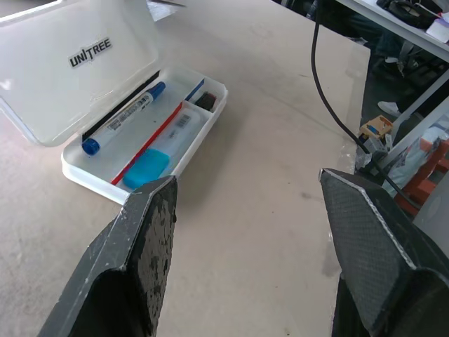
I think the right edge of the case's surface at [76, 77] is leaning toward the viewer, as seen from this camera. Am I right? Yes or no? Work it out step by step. Normal (right, down, forward): (0.89, -0.15, -0.44)
Result: no
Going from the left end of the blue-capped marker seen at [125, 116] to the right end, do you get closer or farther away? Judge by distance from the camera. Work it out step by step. Ends: right [163, 83]; left [85, 152]
Axis, left to right (right, down, forward): (0.34, -0.64, 0.69)
Result: farther away
